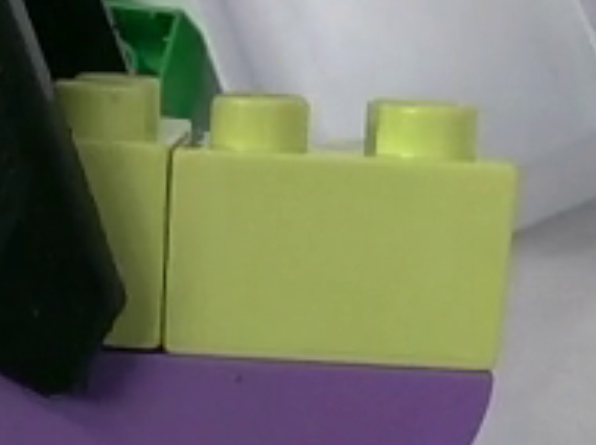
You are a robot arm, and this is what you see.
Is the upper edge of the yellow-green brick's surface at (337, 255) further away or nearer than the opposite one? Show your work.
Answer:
Normal (right, down, forward): (0.03, 0.12, -0.99)
Result: nearer
